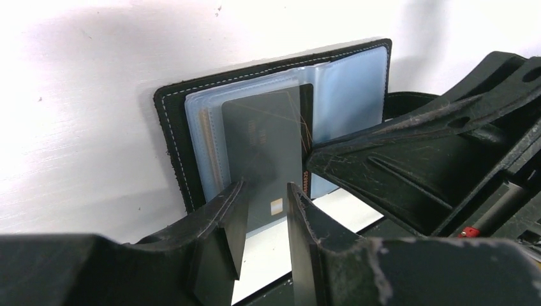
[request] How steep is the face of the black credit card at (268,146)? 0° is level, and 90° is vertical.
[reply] 1 degree
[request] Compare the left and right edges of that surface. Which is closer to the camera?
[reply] the left edge
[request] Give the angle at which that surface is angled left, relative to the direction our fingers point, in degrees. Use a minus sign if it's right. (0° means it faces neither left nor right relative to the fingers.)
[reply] -35
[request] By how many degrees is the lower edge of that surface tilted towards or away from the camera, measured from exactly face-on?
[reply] away from the camera by 23 degrees
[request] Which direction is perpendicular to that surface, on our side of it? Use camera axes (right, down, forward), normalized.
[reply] [0.51, 0.36, -0.78]
